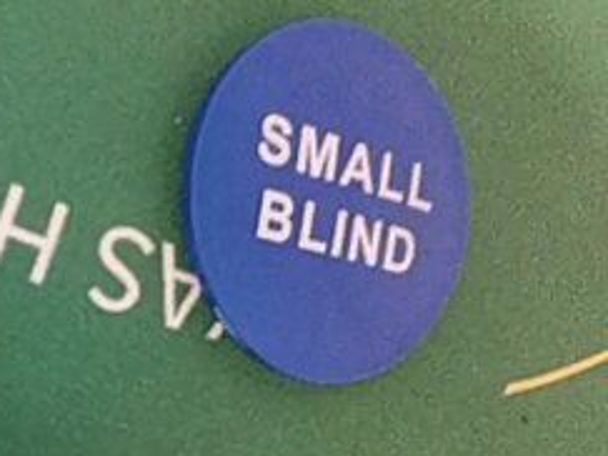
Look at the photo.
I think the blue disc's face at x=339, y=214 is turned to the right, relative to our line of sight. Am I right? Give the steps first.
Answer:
Normal (right, down, forward): (0.55, 0.04, -0.84)
Result: yes
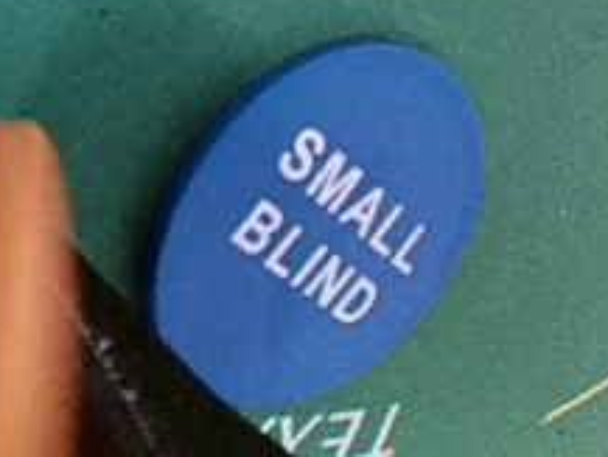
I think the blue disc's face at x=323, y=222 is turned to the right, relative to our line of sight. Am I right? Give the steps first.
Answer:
Normal (right, down, forward): (0.51, 0.42, -0.76)
Result: yes
